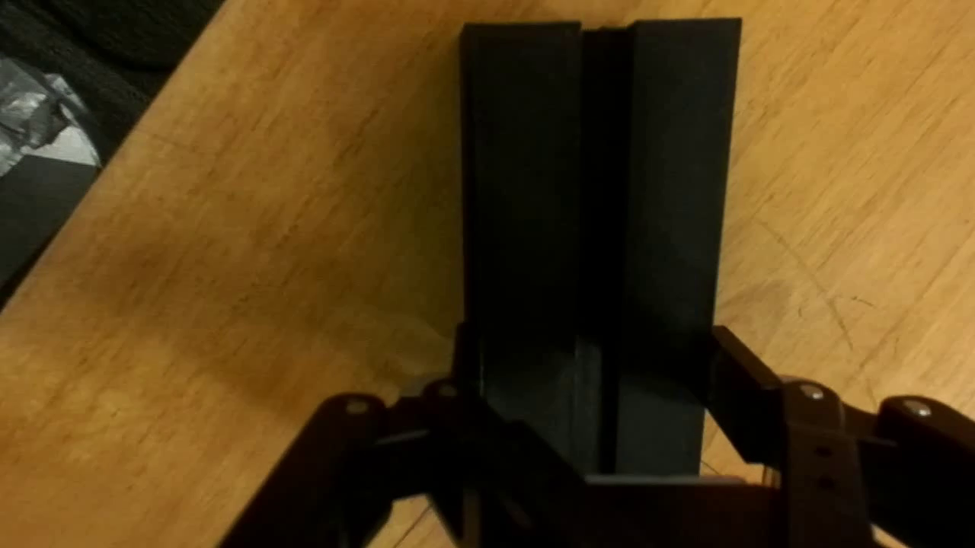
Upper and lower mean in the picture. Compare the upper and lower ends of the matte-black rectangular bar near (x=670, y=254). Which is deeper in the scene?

the lower end

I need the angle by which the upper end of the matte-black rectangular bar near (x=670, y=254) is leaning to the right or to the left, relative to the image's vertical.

4° to the right

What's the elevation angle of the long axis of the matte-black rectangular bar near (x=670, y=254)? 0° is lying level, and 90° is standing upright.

2°

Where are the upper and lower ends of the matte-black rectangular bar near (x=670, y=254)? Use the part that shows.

(x=688, y=18) and (x=654, y=478)

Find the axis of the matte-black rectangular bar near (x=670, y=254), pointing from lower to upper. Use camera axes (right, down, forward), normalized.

[-0.02, -0.96, -0.28]

